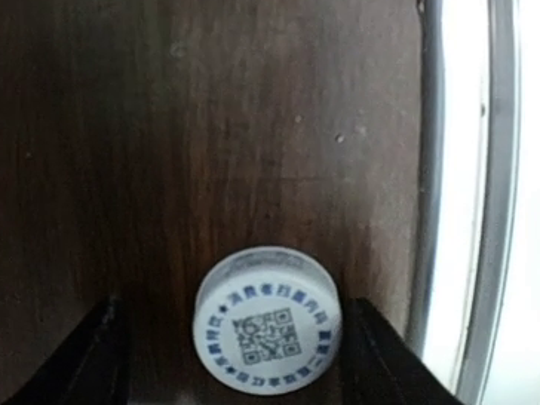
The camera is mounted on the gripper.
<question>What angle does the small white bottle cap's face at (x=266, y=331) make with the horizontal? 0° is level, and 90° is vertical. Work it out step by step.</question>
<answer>Normal (right, down, forward): x=0.02, y=0.21, z=-0.98
Up: x=0.02, y=0.25, z=-0.97
Result: 2 degrees.</answer>
